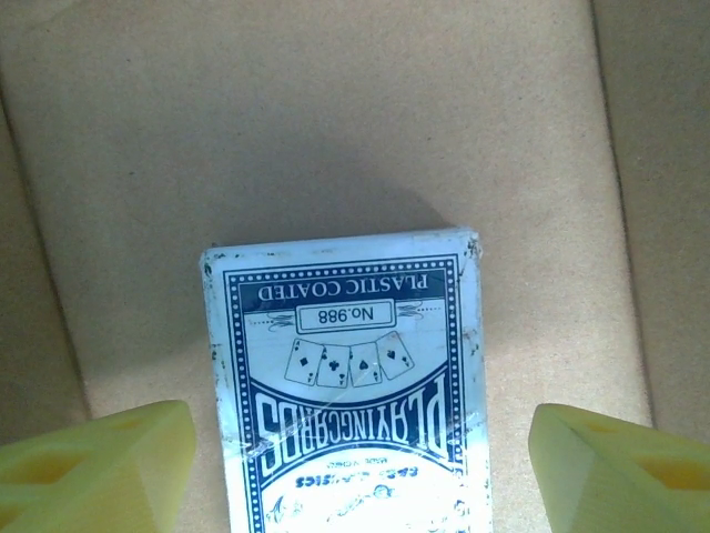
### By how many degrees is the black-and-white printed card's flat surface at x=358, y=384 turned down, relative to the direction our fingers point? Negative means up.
-23

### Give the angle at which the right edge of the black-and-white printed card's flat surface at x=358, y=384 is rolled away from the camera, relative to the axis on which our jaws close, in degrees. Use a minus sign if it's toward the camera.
4

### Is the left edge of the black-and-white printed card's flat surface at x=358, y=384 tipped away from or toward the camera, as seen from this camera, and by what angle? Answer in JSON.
{"direction": "toward", "degrees": 4}

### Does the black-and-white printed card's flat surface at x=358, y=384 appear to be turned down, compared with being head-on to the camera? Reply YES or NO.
YES

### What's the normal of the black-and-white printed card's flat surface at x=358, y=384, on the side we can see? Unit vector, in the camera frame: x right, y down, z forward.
x=0.05, y=0.08, z=-1.00

